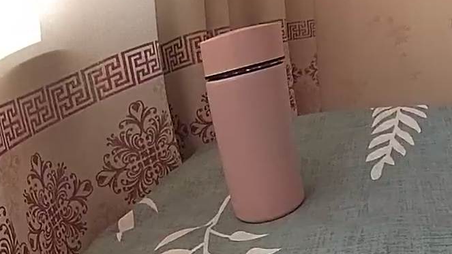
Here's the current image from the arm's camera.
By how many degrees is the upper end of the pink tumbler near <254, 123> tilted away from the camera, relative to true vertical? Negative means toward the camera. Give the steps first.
Ends: upper <239, 28>; lower <275, 218>
Axis, lower to upper (right, down, forward): [-0.26, -0.94, -0.21]
Up: [-0.24, -0.95, -0.22]
Result: 0

